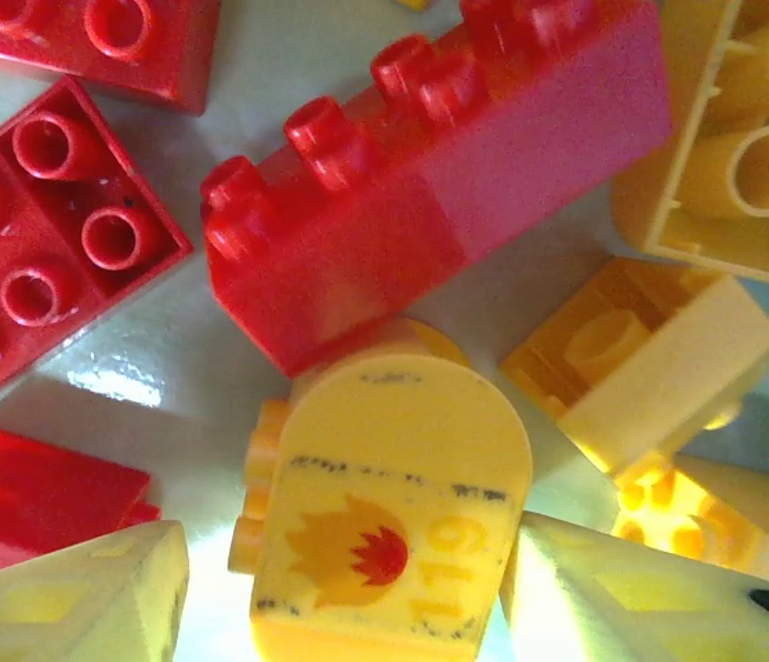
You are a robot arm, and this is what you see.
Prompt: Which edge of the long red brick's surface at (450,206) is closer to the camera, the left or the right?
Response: Left

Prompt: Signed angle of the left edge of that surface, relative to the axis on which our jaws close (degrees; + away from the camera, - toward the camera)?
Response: -12

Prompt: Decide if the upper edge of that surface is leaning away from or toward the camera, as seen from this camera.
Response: Toward

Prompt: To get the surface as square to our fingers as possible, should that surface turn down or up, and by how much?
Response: Turn it up by 5°

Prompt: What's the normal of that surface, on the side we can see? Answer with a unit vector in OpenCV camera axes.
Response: x=0.29, y=0.48, z=-0.83

